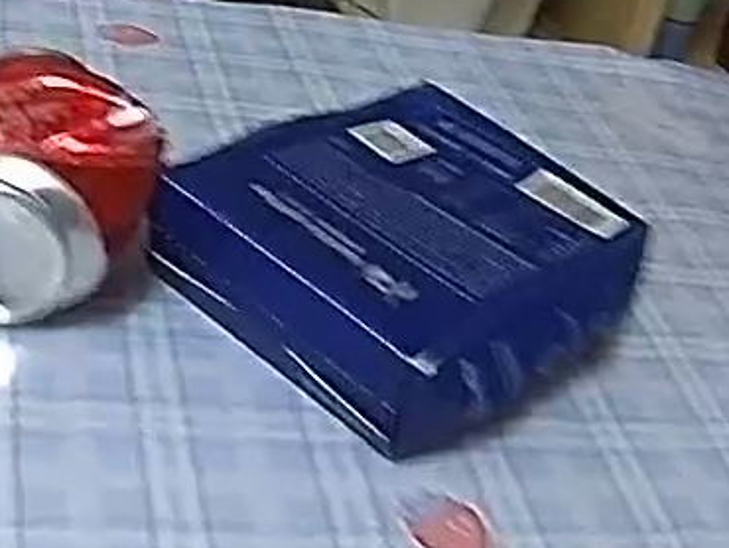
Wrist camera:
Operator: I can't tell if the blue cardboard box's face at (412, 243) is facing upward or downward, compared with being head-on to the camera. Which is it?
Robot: Up.
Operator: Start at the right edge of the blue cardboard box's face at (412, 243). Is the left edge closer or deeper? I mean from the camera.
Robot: Closer.
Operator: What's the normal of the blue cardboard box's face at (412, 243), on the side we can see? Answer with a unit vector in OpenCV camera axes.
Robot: (0.28, -0.81, -0.51)
